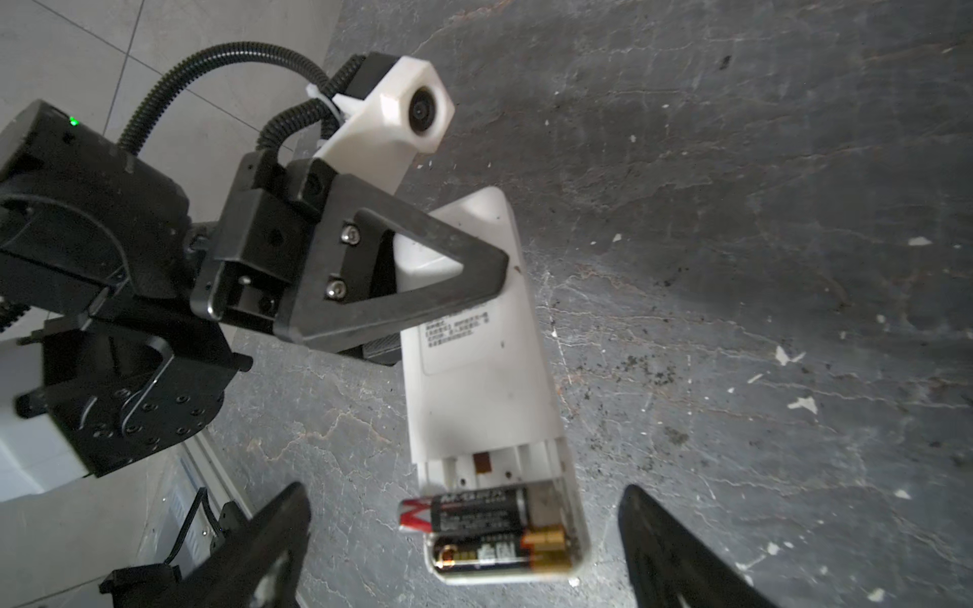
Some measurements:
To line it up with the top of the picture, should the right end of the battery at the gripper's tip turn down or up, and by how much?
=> turn it 5 degrees down
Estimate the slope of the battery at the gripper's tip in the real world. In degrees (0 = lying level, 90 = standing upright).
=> 15 degrees
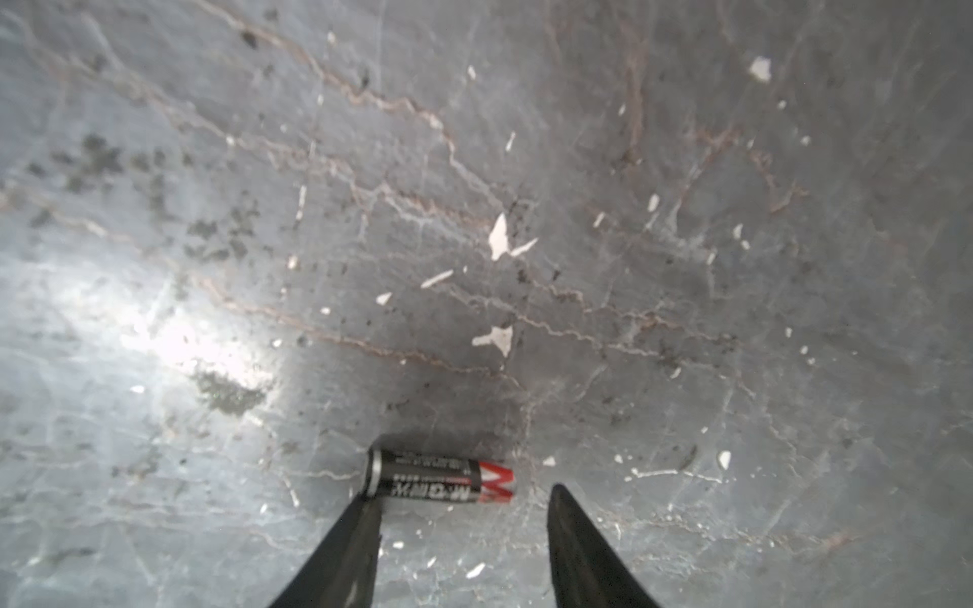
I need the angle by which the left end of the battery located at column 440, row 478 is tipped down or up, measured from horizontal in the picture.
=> 7 degrees up
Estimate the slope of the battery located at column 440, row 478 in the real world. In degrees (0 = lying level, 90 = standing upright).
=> 2 degrees
